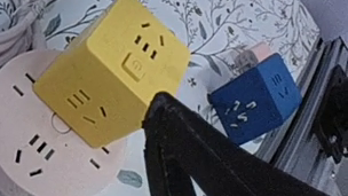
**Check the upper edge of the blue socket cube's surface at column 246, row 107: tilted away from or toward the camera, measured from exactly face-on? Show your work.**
Normal (right, down, forward): (-0.56, 0.26, -0.79)
Result: toward

